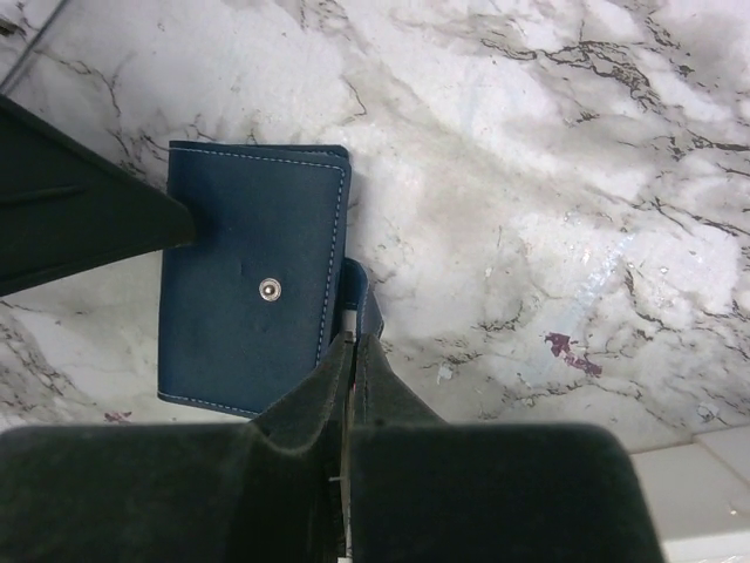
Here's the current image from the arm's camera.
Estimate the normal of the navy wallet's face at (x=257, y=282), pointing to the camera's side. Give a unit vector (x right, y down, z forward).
x=-0.17, y=0.10, z=-0.98
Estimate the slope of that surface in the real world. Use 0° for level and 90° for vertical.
1 deg
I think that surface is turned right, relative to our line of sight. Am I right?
no
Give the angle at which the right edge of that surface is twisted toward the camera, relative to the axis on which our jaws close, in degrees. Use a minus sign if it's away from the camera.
9
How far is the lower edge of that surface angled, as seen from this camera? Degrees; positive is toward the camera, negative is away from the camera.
-7
